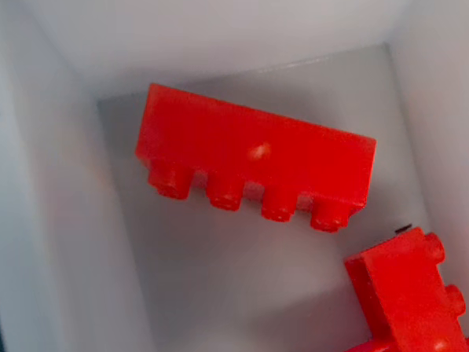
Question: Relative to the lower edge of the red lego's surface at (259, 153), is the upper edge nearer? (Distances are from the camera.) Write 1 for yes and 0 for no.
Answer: 0

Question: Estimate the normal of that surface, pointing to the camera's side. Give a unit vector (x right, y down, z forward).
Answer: x=-0.02, y=-0.12, z=-0.99

